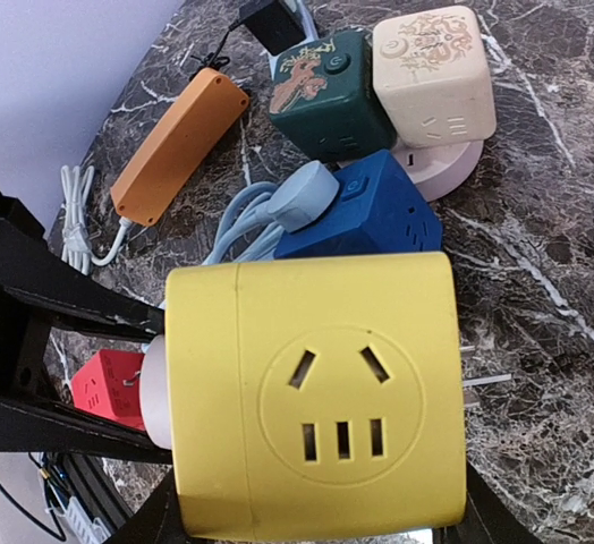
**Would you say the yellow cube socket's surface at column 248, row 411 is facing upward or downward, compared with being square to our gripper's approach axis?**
up

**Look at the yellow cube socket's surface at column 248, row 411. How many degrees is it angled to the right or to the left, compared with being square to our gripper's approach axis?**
3 deg right

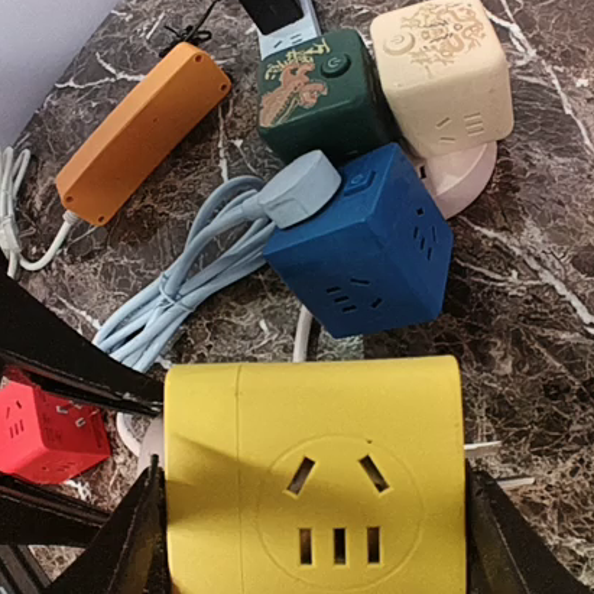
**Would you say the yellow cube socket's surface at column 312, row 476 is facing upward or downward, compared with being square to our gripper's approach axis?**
up

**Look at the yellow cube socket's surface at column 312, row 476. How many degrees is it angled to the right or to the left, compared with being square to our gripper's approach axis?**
4 deg left

